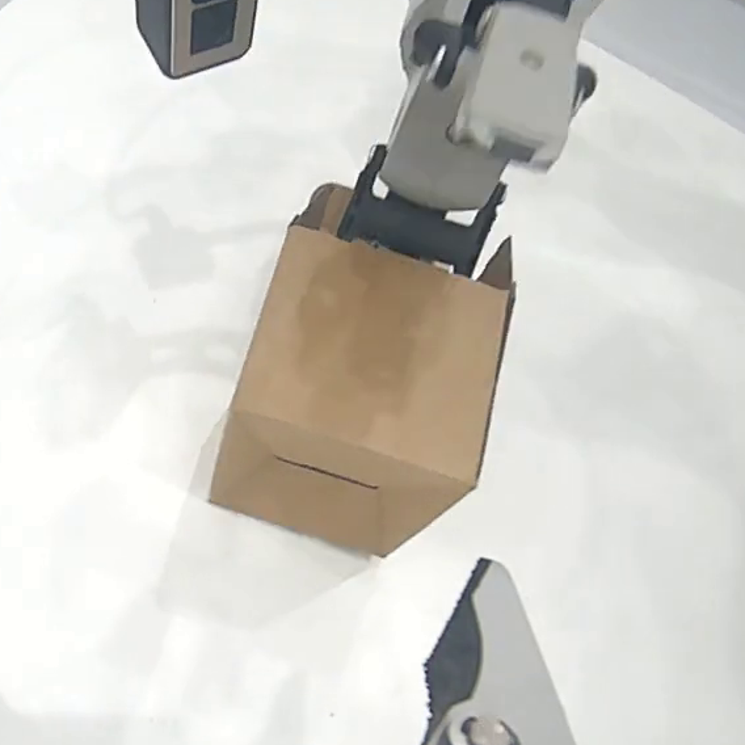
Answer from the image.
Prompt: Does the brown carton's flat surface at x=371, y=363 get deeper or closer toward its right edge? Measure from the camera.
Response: Deeper

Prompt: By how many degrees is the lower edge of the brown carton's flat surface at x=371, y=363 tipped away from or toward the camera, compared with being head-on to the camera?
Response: 35° toward

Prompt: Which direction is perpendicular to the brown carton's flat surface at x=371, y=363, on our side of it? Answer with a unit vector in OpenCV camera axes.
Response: [0.35, -0.53, -0.77]

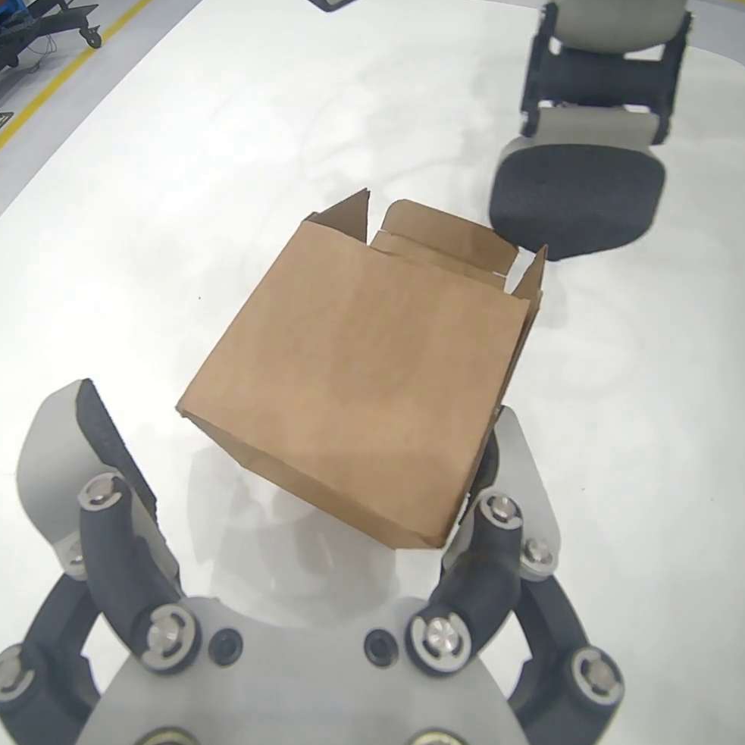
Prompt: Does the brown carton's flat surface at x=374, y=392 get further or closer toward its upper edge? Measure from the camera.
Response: Further

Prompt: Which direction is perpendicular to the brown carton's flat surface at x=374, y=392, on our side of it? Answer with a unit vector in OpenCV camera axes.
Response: [0.09, -0.47, -0.88]

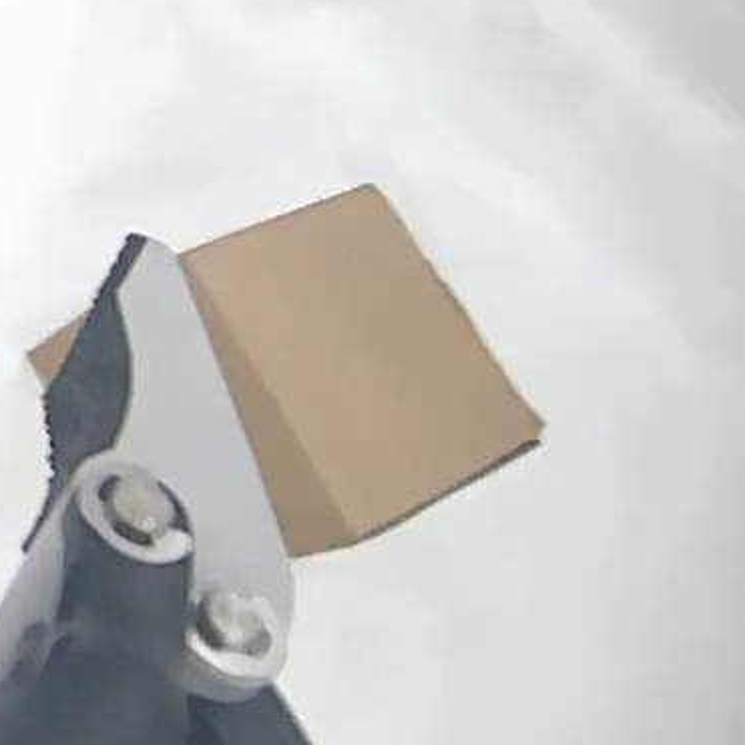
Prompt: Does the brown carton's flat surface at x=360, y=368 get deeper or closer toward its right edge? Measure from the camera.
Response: Deeper

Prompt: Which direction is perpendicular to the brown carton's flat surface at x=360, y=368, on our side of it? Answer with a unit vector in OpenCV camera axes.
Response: [0.68, -0.35, -0.65]

